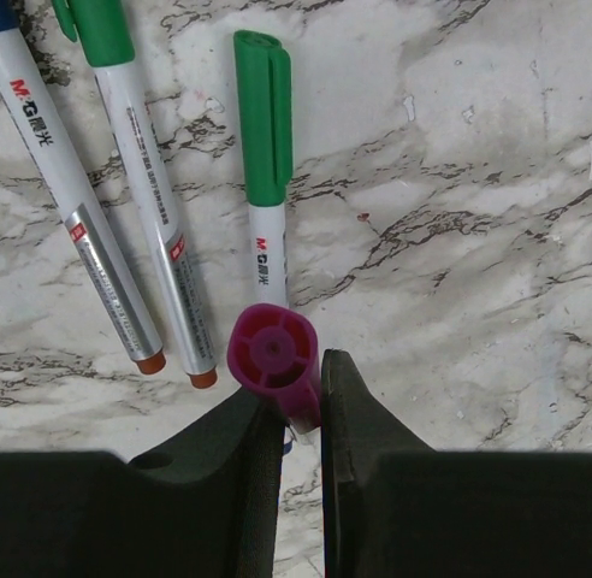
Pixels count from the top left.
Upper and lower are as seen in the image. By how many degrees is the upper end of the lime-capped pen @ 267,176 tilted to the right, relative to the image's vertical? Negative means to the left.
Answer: -2
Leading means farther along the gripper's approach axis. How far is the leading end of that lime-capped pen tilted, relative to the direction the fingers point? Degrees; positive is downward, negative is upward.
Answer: -73
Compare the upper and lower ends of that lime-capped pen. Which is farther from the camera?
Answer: the lower end
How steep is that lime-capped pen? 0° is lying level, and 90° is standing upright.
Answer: 1 deg
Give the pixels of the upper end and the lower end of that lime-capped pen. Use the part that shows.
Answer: 262,30 and 272,307
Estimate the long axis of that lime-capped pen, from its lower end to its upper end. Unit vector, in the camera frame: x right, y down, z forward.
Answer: x=0.00, y=-0.84, z=-0.54
